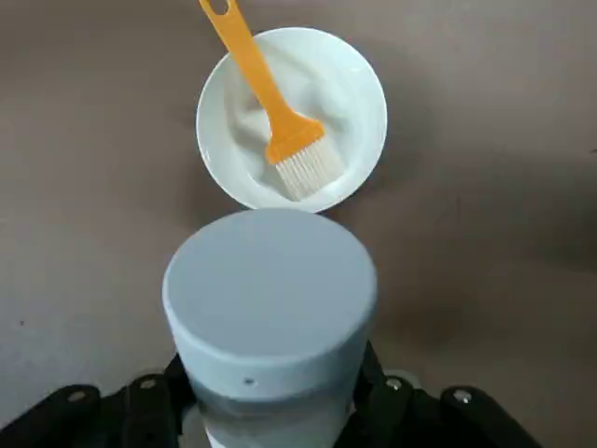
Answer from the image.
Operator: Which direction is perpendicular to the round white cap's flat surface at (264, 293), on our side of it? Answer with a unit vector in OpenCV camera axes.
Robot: x=0.01, y=-0.72, z=-0.69
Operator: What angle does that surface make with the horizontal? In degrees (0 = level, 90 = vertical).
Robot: 44 degrees
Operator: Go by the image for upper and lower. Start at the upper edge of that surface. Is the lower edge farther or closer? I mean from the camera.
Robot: Closer
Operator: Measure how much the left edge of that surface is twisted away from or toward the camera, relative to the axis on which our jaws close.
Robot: Toward by 2 degrees
